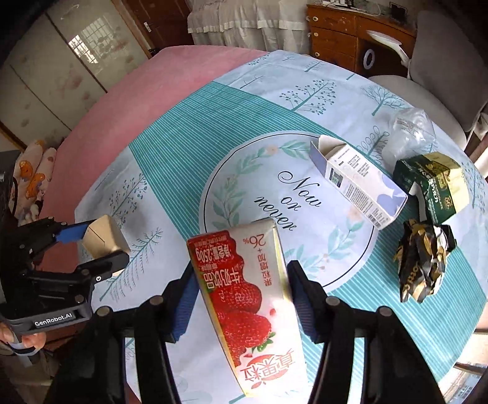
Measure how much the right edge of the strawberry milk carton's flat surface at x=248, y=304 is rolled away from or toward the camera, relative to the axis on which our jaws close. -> toward by 1°
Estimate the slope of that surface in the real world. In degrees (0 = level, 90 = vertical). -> 22°
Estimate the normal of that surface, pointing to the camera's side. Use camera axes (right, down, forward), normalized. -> [-0.02, -0.13, -0.99]
